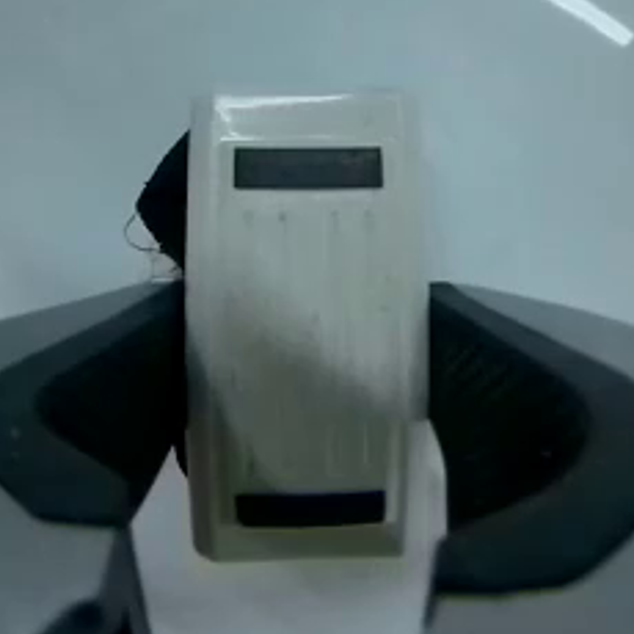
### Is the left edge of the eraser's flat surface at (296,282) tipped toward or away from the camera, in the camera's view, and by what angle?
away from the camera by 5 deg

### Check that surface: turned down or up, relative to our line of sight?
down

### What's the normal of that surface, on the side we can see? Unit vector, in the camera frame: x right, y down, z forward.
[-0.03, 0.34, -0.94]

